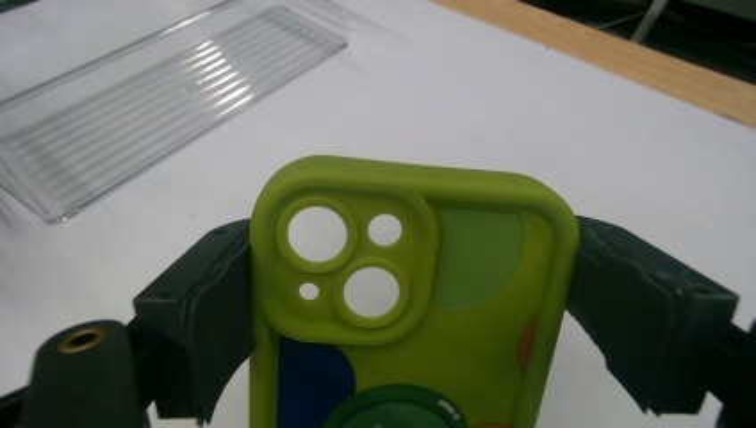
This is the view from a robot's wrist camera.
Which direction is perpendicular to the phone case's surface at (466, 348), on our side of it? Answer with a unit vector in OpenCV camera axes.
[0.03, 0.24, -0.97]
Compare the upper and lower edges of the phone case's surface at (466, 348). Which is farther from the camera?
The lower edge.
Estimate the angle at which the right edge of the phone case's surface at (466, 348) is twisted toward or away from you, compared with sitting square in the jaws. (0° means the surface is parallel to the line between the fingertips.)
Away from me by 1°.
